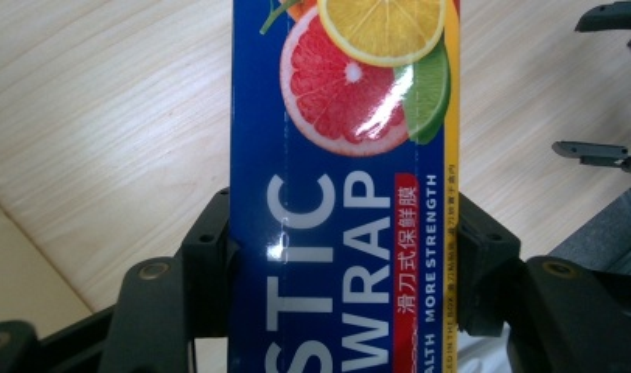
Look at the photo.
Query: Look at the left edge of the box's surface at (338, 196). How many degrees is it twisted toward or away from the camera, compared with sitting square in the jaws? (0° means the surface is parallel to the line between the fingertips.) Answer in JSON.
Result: {"direction": "toward", "degrees": 1}
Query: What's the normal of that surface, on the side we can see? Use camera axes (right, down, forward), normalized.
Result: [0.06, -0.01, -1.00]
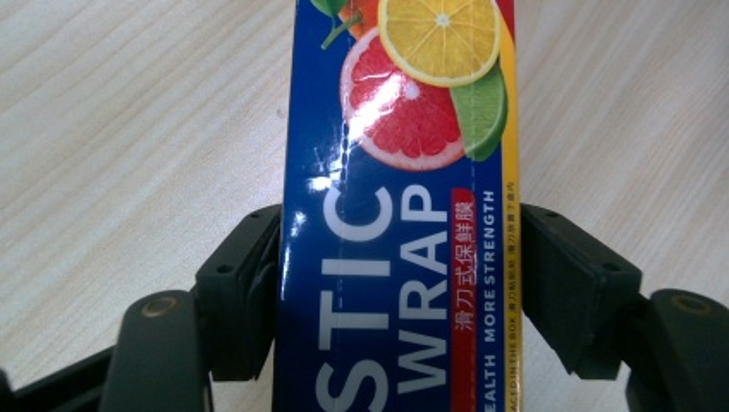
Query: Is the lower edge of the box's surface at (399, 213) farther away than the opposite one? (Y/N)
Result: N
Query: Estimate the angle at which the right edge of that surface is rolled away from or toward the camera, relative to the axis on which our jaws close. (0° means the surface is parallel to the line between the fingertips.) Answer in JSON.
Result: {"direction": "away", "degrees": 3}
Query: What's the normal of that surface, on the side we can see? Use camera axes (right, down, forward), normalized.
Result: [0.05, -0.17, -0.98]
